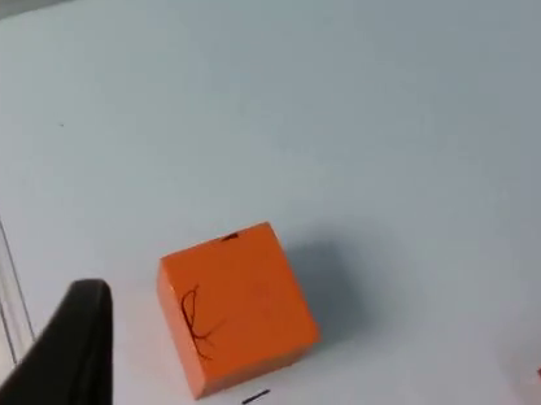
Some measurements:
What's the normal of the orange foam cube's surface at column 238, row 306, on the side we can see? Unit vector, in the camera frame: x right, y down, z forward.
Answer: x=0.16, y=-0.40, z=-0.90
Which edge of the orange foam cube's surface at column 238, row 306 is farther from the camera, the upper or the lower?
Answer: upper
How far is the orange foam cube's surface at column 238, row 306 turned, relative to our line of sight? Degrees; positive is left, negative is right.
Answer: -8
